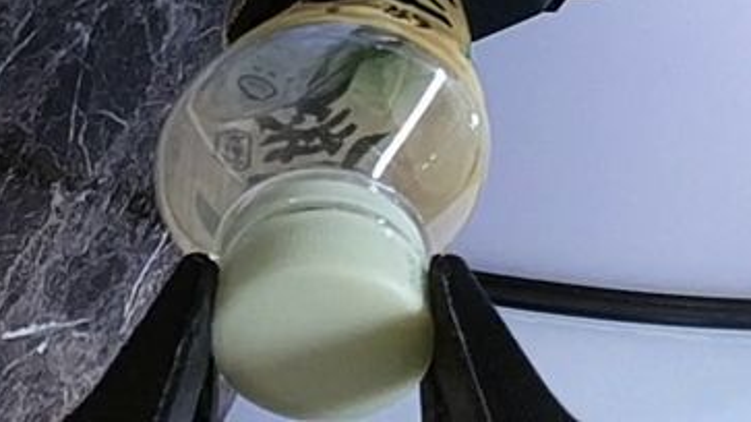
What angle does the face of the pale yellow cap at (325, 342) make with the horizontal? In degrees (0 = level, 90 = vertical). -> 72 deg
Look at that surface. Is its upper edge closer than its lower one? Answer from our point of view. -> yes
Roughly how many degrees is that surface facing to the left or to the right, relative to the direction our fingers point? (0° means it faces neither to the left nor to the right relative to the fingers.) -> 1 deg left
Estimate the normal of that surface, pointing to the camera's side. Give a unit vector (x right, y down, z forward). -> x=0.05, y=0.50, z=-0.86
